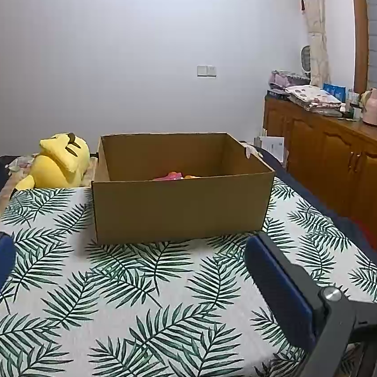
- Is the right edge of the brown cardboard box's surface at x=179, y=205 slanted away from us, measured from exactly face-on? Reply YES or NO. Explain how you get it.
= Normal (right, down, forward): (0.25, 0.50, -0.83)
Result: YES
